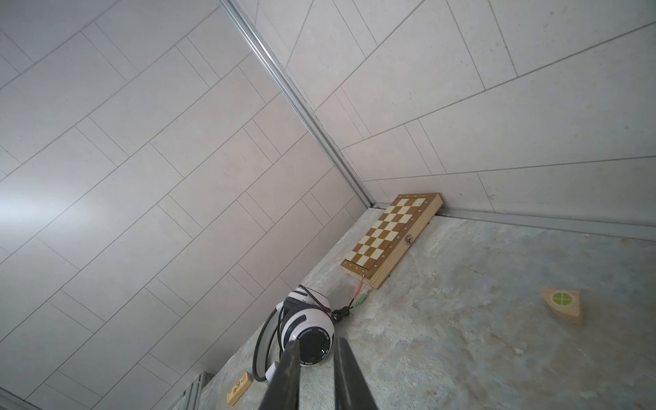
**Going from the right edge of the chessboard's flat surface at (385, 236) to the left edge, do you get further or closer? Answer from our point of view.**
Further

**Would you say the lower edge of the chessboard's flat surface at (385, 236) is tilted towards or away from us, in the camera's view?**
Towards

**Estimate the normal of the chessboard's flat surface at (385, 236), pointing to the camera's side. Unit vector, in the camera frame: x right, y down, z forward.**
(-0.61, -0.73, -0.30)

